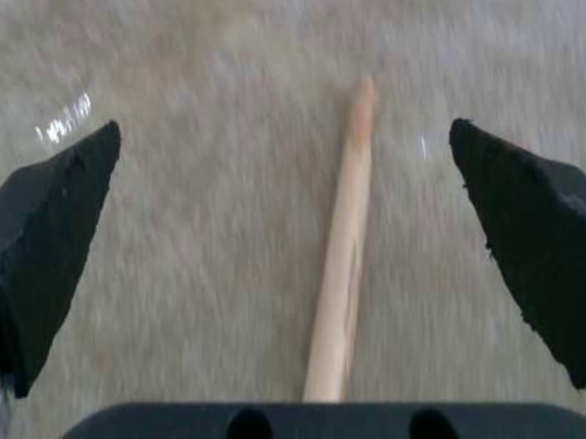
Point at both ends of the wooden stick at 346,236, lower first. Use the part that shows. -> 325,409 and 366,76
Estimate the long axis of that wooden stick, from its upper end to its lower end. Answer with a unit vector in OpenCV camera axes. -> [-0.22, 0.78, -0.59]
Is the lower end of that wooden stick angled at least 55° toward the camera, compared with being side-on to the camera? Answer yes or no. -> no
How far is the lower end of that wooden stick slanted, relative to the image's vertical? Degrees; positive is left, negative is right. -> 7
